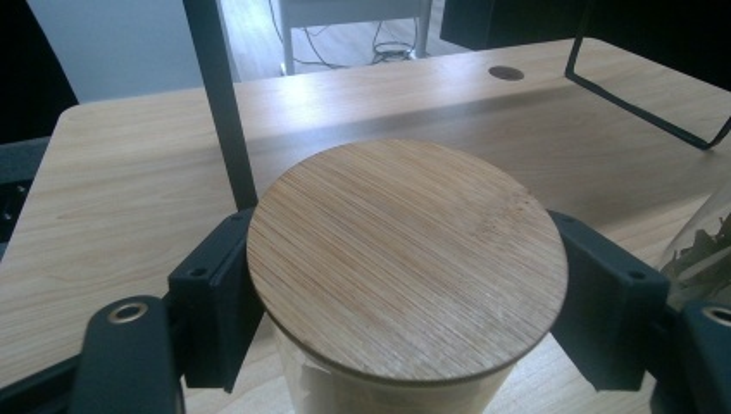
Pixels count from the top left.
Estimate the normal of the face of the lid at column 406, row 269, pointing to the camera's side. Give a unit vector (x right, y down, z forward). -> [0.04, -0.70, -0.71]
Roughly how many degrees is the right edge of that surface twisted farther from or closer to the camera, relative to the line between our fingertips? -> Farther from the camera by 2°.
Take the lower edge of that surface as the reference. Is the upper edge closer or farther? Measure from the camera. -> Farther.
